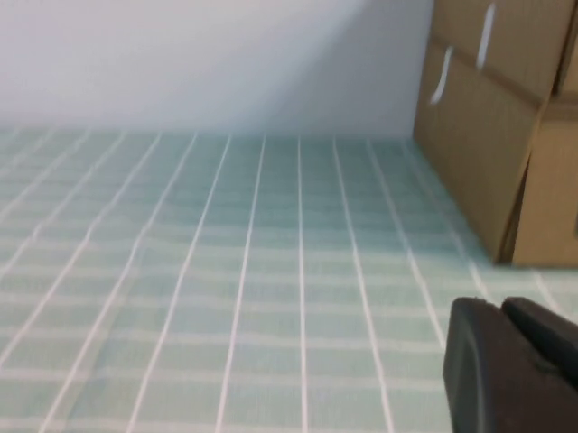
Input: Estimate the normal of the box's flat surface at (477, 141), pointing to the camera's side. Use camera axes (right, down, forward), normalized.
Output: [-0.99, -0.10, -0.07]
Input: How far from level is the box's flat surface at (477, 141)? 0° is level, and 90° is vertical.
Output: 85 degrees
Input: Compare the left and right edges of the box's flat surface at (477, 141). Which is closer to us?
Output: the right edge
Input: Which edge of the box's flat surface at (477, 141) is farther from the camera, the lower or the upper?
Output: the upper edge
